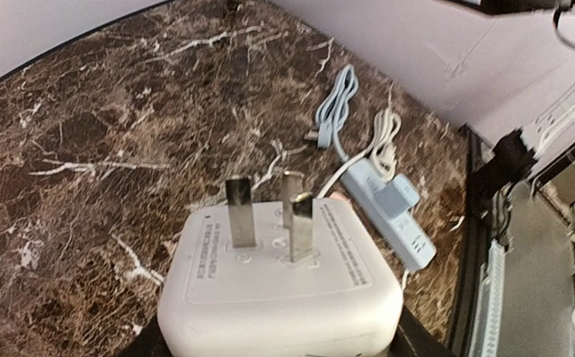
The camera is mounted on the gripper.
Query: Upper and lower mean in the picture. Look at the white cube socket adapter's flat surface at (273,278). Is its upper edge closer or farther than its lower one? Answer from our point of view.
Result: Farther
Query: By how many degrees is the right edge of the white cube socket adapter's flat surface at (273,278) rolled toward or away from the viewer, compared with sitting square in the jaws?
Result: Away from the viewer by 1°
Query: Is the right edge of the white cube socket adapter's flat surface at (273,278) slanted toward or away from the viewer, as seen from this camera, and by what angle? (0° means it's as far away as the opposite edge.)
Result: Toward the viewer by 2°
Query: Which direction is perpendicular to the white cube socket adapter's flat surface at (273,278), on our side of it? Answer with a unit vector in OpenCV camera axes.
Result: (0.00, -0.90, -0.43)
